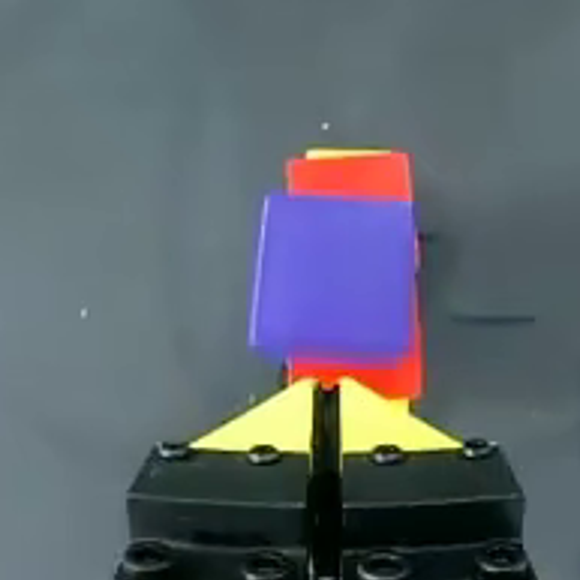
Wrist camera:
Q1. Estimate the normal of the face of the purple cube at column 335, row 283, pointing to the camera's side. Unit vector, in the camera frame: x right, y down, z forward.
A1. [-0.04, -0.45, -0.89]

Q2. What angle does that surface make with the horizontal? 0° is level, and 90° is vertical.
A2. 17 deg

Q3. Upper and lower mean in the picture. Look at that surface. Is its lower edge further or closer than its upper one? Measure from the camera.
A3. closer

